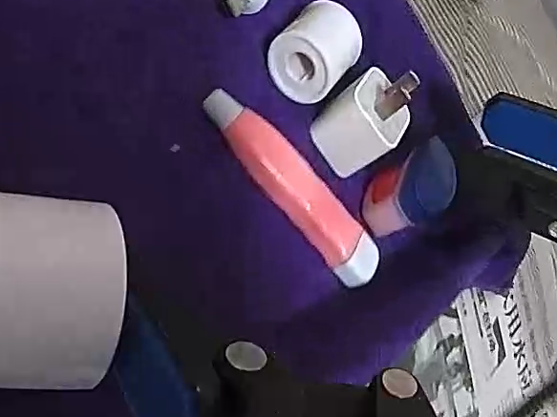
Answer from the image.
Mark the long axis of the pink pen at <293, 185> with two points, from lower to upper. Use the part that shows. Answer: <370, 279> and <209, 94>
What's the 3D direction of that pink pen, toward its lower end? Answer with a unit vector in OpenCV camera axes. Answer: x=0.66, y=0.70, z=0.27
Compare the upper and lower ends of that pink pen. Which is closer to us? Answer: the upper end
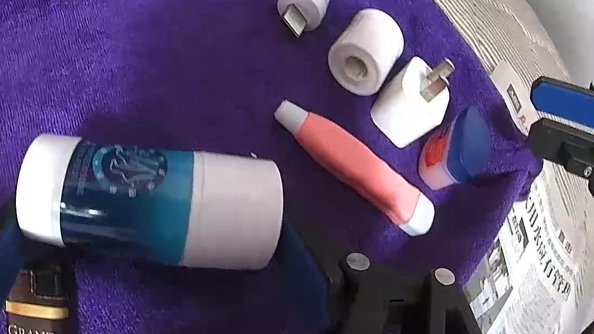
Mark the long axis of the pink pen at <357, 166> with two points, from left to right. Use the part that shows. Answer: <278, 107> and <431, 227>
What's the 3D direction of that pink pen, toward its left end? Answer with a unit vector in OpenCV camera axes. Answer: x=-0.80, y=-0.58, z=-0.17
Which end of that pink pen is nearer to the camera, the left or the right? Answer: the left end
